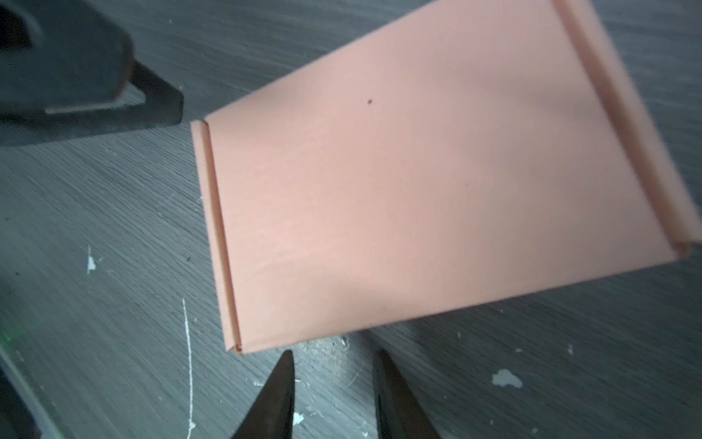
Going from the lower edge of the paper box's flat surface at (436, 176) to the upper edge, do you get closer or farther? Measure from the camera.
Farther.
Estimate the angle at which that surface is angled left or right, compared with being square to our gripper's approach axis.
Left by 20 degrees.
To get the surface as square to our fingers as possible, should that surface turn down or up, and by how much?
Turn it down by 35 degrees.
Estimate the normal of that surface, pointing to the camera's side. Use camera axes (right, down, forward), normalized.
[-0.22, -0.14, -0.96]
